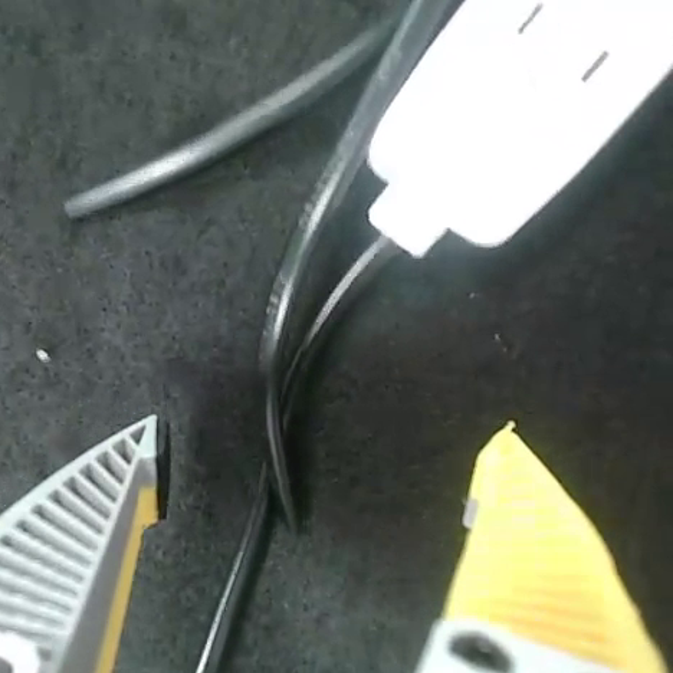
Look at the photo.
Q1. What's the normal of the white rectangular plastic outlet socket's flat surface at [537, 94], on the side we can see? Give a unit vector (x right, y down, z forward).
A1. [0.02, 0.23, -0.97]

